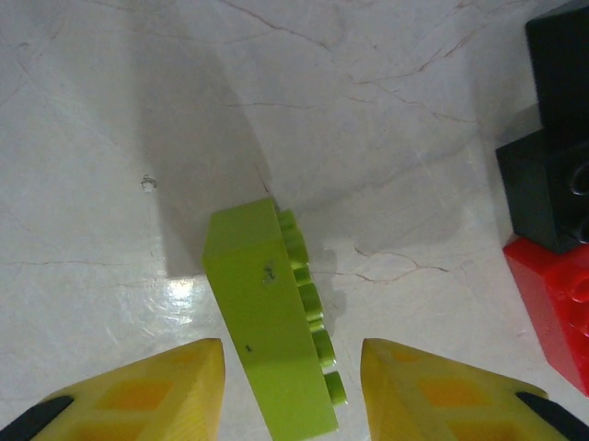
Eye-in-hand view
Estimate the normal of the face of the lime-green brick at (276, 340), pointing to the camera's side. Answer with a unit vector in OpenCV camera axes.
x=0.14, y=0.33, z=-0.93

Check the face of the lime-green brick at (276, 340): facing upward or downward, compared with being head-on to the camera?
Downward

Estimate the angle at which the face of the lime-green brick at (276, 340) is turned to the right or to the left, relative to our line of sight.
To the right by 7°

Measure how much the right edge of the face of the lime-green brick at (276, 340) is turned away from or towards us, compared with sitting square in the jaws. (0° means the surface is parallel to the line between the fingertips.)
Away from us by 7°

